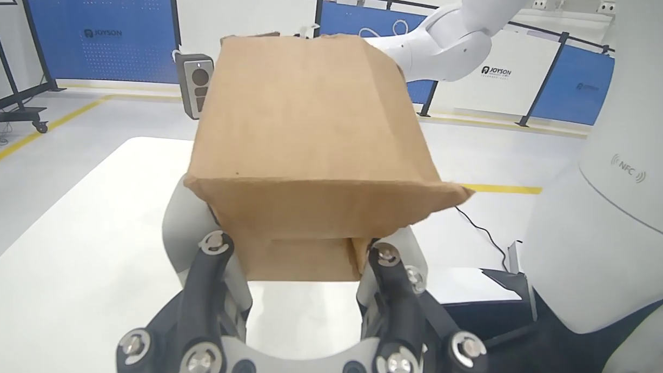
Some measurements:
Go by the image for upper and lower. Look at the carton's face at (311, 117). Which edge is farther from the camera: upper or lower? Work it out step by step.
Normal (right, down, forward): x=0.13, y=-0.54, z=-0.83
Result: The upper edge.
